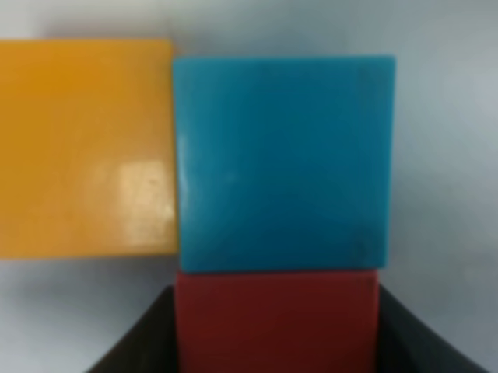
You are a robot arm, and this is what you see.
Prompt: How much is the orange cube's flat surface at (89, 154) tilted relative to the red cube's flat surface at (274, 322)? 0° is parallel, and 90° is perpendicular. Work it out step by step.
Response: Normal (right, down, forward): x=0.04, y=0.15, z=-0.99
Other normal: x=0.03, y=0.18, z=-0.98
Result: 2 deg.

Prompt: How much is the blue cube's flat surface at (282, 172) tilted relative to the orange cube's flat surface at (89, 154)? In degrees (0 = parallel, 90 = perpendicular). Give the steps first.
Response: Normal (right, down, forward): x=0.02, y=0.18, z=-0.98
Other normal: x=0.04, y=0.15, z=-0.99
Result: 2 deg.

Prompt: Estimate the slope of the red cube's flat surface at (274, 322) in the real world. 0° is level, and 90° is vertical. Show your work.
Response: Normal (right, down, forward): x=0.03, y=0.18, z=-0.98
Up: x=0.01, y=0.19, z=-0.98
Result: 1 deg.

